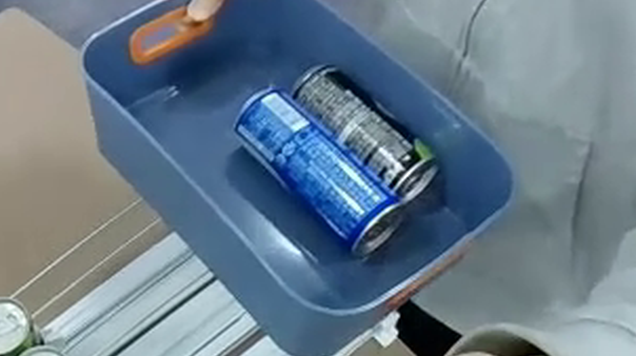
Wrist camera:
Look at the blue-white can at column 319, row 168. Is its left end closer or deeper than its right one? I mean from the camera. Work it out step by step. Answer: Ends: left column 246, row 102; right column 390, row 237
Axis, right to left (right, down, forward): x=-0.67, y=-0.65, z=0.37
Result: deeper
